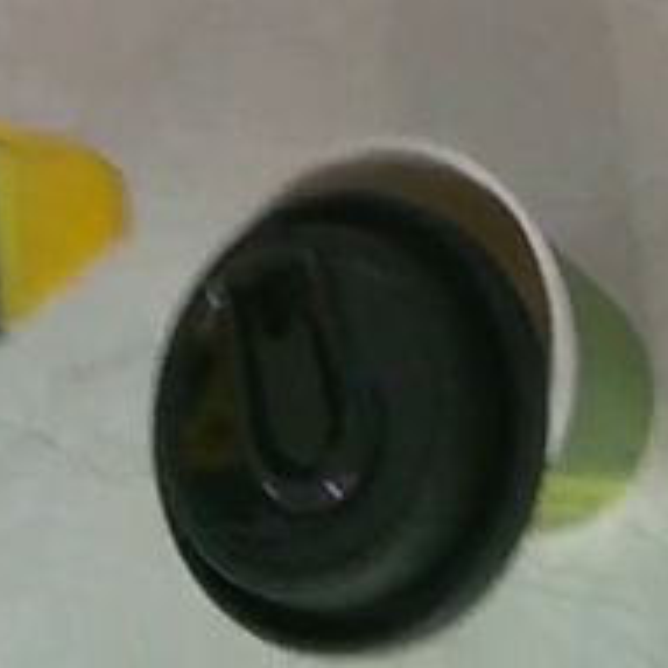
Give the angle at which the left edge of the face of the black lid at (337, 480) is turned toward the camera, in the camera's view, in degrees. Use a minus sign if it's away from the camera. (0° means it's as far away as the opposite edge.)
-29
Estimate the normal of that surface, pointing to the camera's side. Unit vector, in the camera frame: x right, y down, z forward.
[-0.49, -0.06, -0.87]
